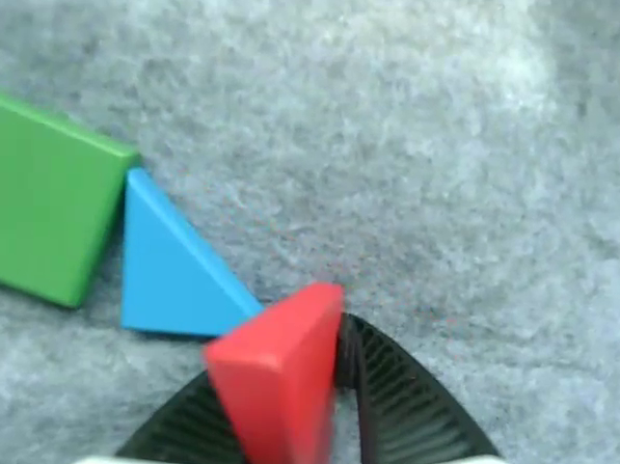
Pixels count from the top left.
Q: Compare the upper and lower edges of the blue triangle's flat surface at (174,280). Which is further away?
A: The lower edge.
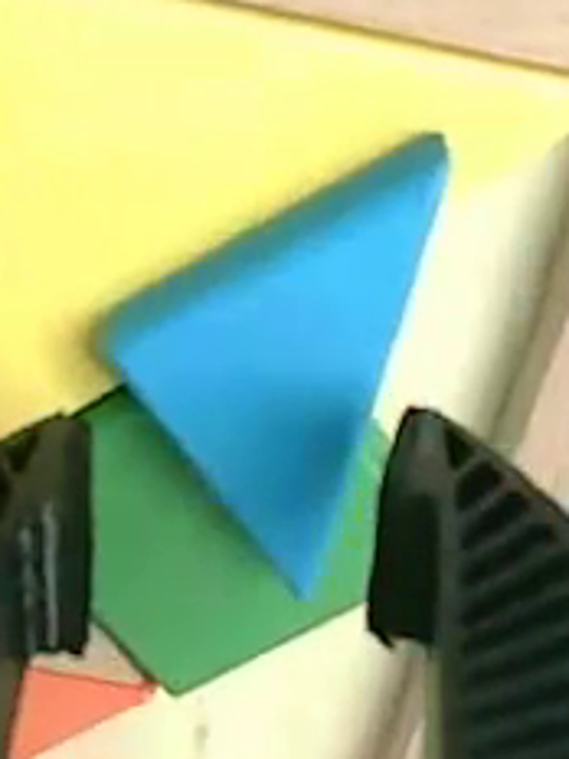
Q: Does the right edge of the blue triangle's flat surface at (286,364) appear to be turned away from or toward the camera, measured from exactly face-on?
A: Away from the camera.
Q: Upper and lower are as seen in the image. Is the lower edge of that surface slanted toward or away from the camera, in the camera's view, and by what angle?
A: 34 degrees away from the camera.
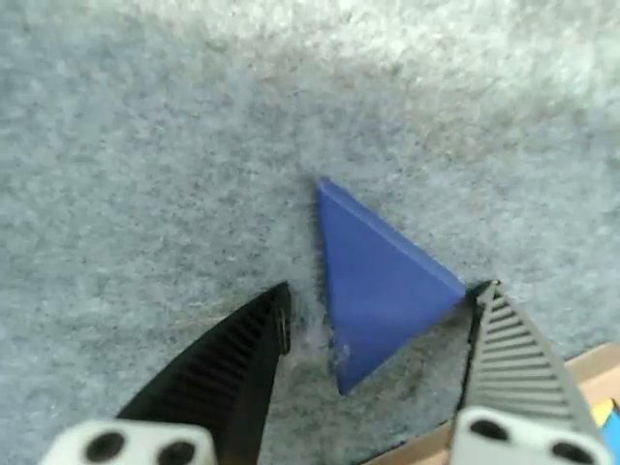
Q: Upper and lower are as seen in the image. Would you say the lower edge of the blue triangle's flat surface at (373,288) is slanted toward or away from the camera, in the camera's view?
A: Away from the camera.
